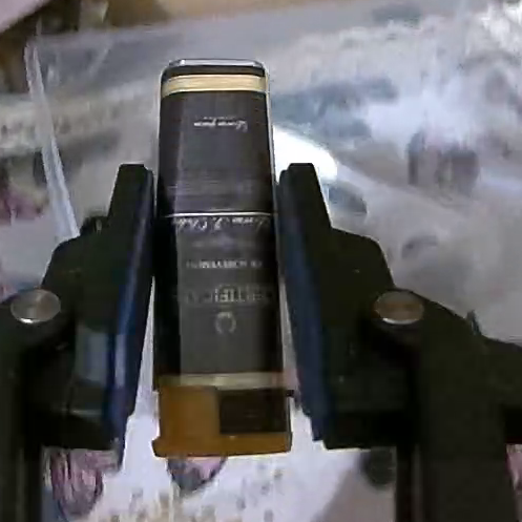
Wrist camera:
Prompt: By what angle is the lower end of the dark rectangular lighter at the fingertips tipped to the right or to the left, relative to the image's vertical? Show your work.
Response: Ends: lower (223,457); upper (210,59)
Result: Right by 2 deg

